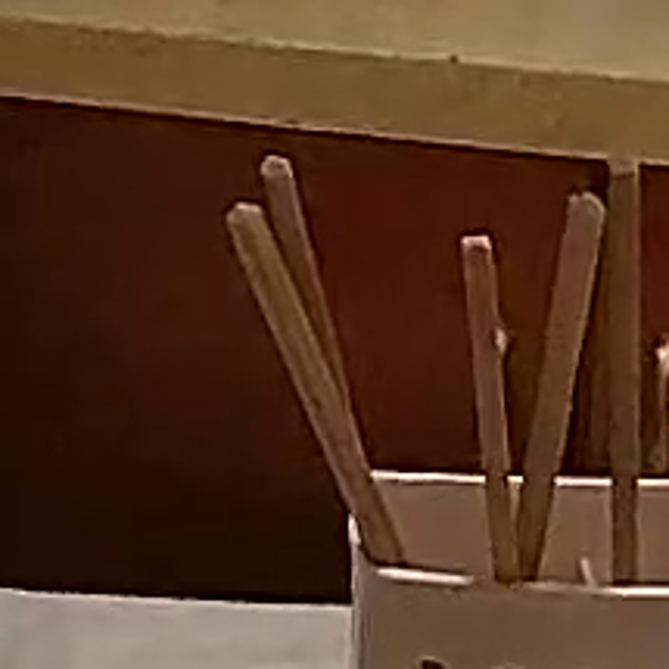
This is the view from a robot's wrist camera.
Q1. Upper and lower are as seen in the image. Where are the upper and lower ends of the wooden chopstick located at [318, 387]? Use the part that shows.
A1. [241, 203] and [396, 570]

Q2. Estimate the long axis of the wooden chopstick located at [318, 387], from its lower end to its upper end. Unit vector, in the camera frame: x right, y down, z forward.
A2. [-0.31, -0.78, -0.54]

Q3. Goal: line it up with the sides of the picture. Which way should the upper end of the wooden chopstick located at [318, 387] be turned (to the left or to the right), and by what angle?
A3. turn it 23 degrees to the right

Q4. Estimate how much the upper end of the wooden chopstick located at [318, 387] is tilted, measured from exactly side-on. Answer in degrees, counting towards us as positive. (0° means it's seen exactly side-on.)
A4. 34

